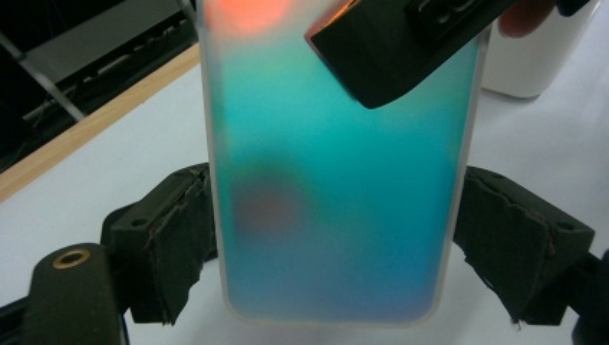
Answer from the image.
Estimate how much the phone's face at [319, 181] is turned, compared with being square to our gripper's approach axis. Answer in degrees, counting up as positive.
-2

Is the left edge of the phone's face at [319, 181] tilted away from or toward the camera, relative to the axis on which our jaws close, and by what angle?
away from the camera by 3°

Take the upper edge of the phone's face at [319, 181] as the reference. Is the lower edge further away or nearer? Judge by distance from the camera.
further away

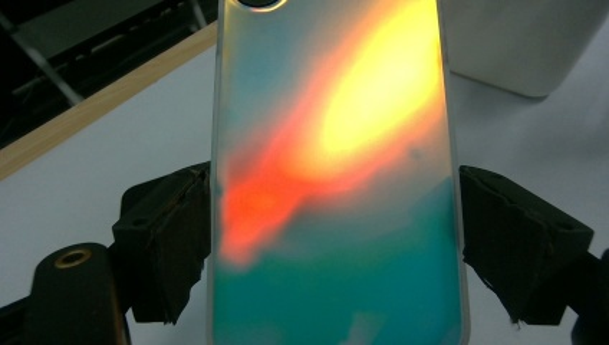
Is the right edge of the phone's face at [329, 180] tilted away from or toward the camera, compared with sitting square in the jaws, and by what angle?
away from the camera by 3°

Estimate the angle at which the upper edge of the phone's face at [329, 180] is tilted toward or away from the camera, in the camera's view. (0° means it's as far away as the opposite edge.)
away from the camera by 6°

